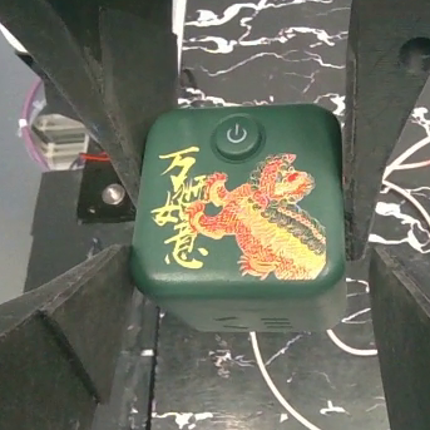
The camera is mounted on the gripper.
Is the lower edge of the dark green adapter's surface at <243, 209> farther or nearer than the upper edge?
Nearer.

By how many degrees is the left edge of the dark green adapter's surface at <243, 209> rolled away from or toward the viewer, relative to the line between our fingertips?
Away by 7°.

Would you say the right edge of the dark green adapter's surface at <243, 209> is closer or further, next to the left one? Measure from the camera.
Closer.

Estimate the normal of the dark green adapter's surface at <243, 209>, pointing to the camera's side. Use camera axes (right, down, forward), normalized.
x=-0.22, y=-0.35, z=-0.91

